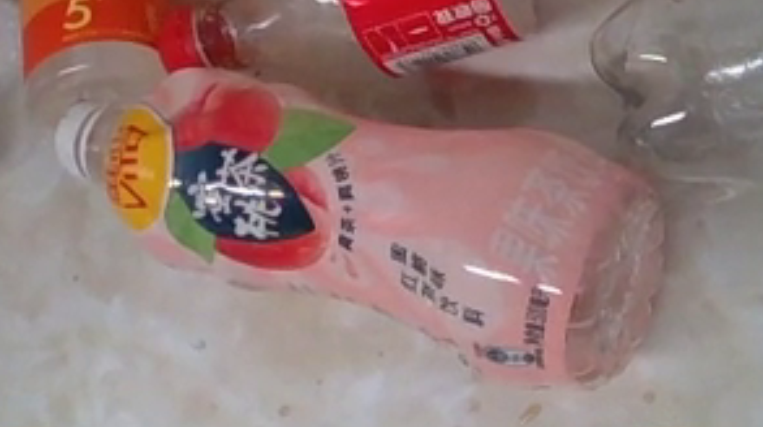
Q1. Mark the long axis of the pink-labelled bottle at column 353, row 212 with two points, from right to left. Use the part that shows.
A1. column 656, row 292 and column 57, row 132

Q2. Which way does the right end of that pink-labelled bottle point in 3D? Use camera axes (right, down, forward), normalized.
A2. (0.84, 0.22, -0.49)

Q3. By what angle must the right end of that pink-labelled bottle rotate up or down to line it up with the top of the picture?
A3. Turn it 15° up.

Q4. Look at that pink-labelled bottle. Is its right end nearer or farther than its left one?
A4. Nearer.

